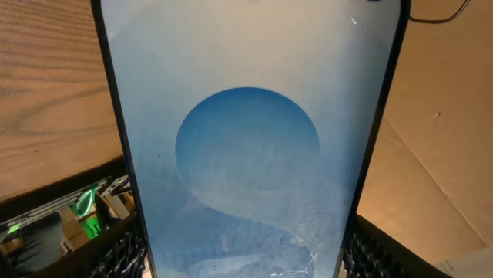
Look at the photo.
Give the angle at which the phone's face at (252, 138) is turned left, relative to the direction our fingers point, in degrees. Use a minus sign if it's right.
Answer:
-2
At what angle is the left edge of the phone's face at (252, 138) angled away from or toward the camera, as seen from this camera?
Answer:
Toward by 3°.
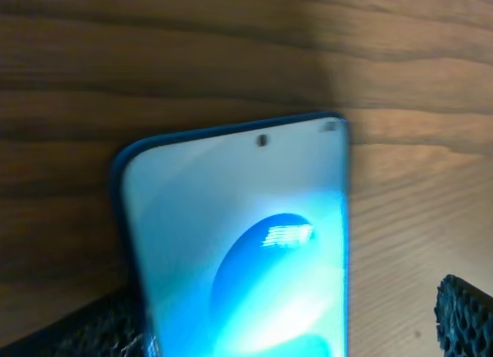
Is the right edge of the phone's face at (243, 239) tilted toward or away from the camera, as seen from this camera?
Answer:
Away.
